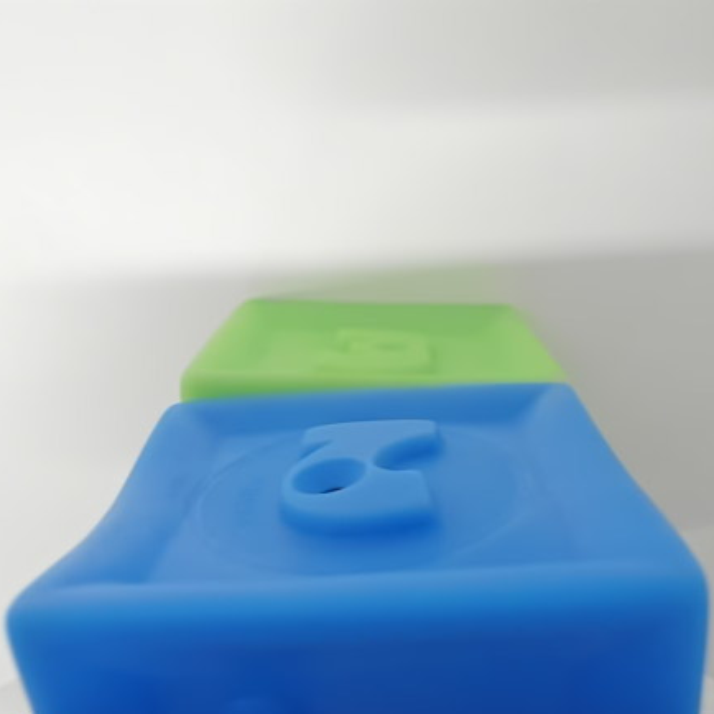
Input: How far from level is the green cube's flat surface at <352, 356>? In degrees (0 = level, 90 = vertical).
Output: 88°
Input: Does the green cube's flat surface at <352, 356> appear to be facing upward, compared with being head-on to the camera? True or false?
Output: True
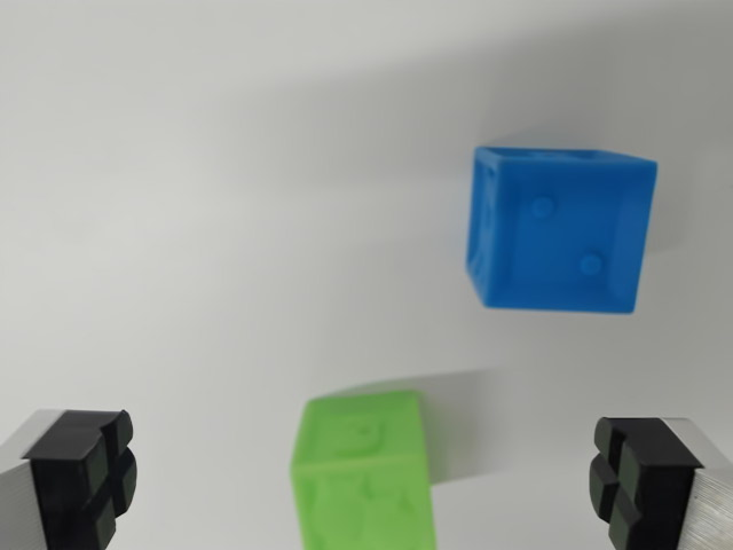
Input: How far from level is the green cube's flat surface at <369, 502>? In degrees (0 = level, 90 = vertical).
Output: 2°
